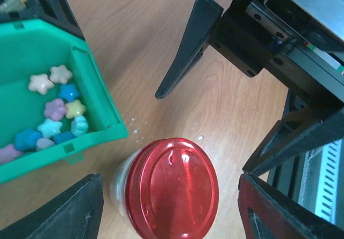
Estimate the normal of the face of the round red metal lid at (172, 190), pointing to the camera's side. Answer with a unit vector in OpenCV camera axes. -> [0.53, -0.27, -0.80]
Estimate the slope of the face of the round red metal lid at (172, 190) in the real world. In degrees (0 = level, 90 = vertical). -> 13 deg
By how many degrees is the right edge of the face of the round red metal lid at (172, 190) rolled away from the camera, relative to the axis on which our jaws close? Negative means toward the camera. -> 32
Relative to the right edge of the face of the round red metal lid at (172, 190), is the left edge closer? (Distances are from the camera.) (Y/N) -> Y
